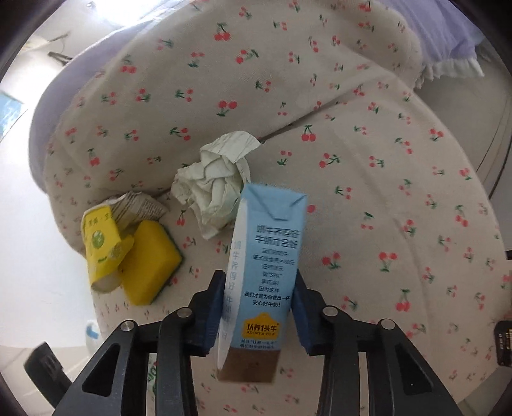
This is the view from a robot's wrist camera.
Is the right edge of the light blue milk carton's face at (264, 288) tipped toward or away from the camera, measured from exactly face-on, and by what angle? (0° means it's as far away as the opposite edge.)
Away by 7 degrees
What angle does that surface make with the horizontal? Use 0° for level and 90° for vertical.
27 degrees
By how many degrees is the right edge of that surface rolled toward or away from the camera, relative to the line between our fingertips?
Away by 5 degrees
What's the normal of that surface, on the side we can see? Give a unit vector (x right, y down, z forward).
(0.08, -0.20, -0.98)
